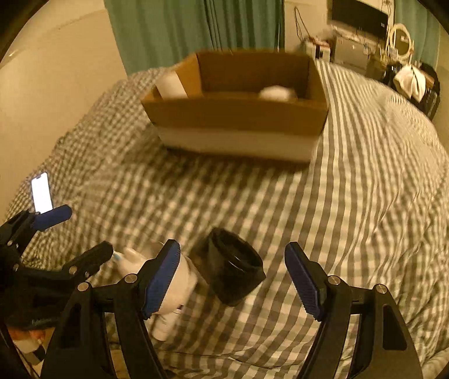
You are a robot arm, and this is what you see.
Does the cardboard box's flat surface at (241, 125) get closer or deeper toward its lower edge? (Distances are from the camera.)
Deeper.
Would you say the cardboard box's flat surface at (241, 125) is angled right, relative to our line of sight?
Nope.
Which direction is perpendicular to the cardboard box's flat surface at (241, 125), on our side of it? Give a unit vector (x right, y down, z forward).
x=-0.24, y=0.85, z=-0.48
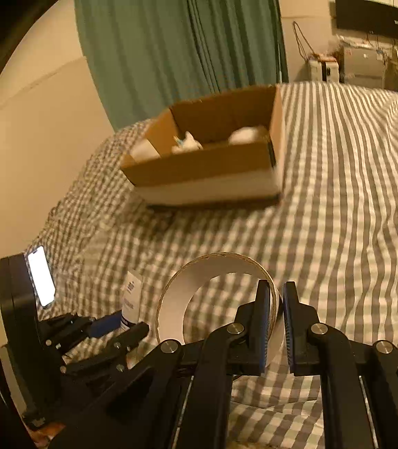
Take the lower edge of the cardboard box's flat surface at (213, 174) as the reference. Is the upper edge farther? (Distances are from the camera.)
Nope.
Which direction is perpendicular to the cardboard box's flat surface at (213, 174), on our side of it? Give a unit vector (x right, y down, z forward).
x=-0.22, y=0.82, z=-0.53
